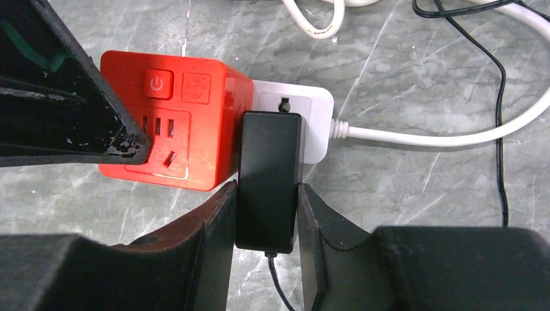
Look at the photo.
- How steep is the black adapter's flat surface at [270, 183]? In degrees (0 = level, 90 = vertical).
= 3°
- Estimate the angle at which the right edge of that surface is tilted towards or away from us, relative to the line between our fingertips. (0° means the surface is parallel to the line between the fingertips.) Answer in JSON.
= {"direction": "towards", "degrees": 3}
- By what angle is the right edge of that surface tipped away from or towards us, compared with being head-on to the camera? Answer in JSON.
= {"direction": "towards", "degrees": 6}
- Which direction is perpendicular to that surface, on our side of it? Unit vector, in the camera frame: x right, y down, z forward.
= (-0.09, 0.05, -1.00)
